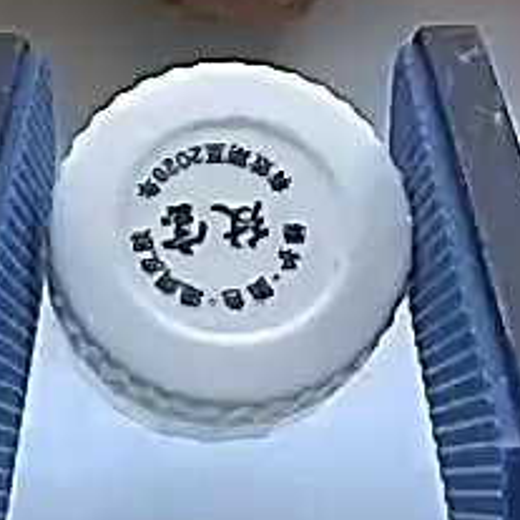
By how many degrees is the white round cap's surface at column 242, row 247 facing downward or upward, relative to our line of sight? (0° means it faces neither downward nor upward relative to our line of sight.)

Upward by 12°.

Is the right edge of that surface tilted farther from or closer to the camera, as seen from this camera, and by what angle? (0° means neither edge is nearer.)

Farther from the camera by 3°.

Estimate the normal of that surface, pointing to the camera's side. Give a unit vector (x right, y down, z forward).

[0.07, -0.20, -0.98]

